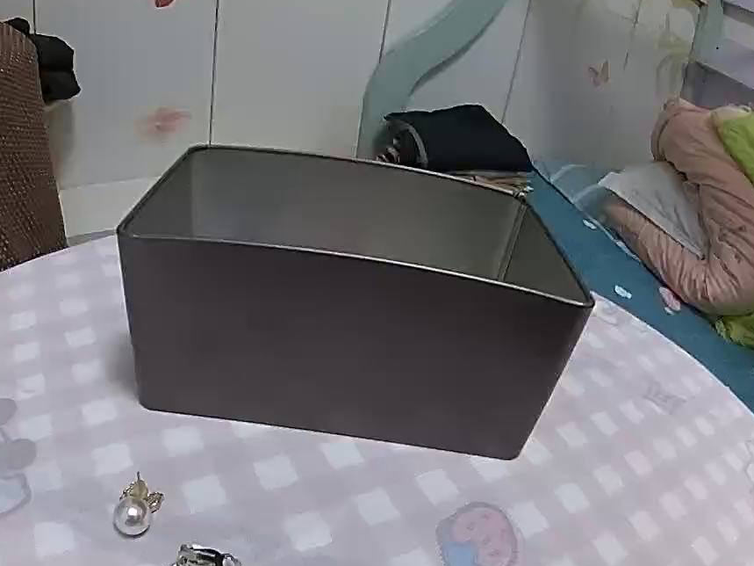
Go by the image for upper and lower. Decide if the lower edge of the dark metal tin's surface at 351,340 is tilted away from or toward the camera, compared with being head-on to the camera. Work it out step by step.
Normal (right, down, forward): [0.02, 0.49, -0.87]
Result: away from the camera
